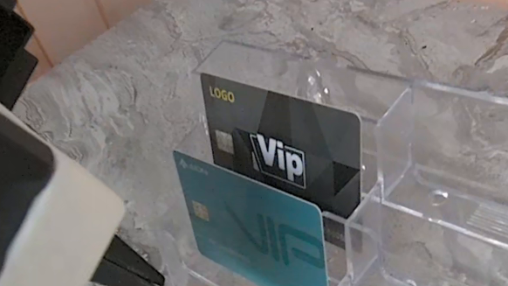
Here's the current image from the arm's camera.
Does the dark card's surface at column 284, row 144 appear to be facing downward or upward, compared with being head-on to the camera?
Down

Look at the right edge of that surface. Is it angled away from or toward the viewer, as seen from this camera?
Toward

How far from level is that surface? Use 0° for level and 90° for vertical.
71 deg

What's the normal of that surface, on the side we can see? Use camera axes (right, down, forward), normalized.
x=-0.72, y=0.29, z=-0.63

